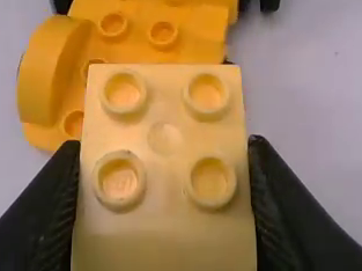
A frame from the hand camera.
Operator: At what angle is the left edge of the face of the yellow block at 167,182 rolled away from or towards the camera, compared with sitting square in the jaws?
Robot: 0 degrees
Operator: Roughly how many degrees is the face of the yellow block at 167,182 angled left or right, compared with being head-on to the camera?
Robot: 0 degrees
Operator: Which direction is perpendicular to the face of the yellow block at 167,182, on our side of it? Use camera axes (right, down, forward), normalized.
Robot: [0.03, -0.23, -0.97]
